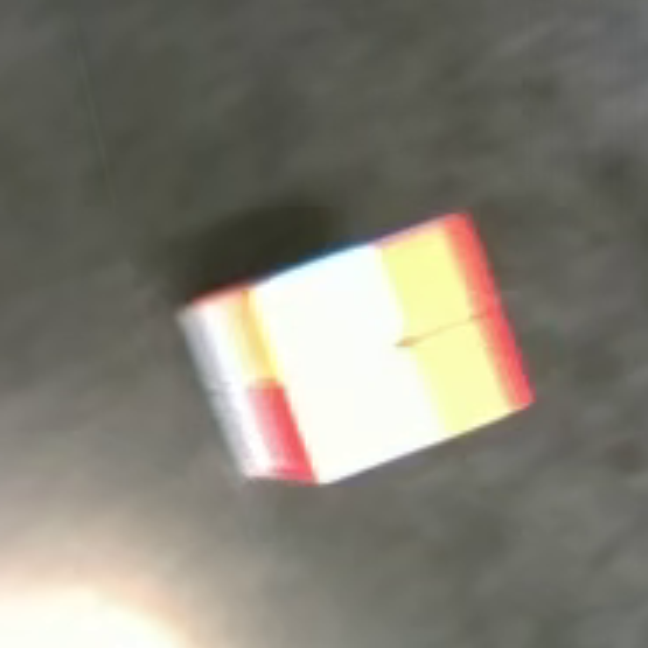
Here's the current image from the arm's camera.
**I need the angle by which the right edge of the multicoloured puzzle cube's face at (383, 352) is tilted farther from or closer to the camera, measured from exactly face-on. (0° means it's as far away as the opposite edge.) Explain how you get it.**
Normal (right, down, forward): (0.39, -0.10, -0.92)
Result: Farther from the camera by 26°

